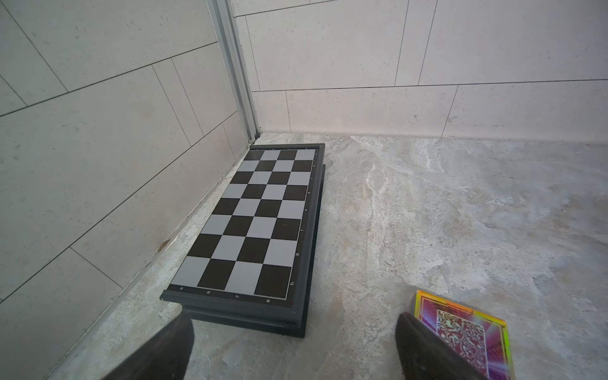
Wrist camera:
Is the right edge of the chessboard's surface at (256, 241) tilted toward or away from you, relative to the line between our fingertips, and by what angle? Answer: Toward me by 7 degrees.
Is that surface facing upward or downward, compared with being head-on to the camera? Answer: Upward.
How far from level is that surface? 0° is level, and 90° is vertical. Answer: 0 degrees.
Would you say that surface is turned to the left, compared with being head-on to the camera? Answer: Yes.
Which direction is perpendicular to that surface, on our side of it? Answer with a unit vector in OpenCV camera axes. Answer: x=-0.11, y=-0.76, z=-0.64
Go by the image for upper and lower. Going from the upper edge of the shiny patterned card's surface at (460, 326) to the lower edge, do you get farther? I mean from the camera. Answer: No.
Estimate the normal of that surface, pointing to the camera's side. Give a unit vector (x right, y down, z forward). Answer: x=-0.17, y=-0.72, z=-0.67
